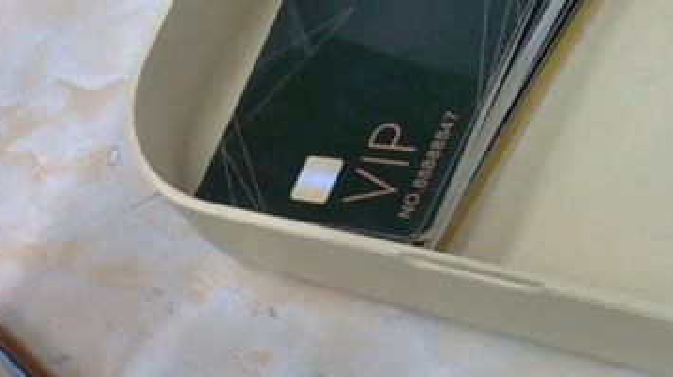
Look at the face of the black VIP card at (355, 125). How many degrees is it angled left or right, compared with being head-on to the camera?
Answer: Left by 13°
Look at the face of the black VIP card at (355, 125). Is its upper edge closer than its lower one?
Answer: No
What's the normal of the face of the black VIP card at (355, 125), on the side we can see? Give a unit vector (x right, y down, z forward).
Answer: (-0.20, -0.44, -0.87)
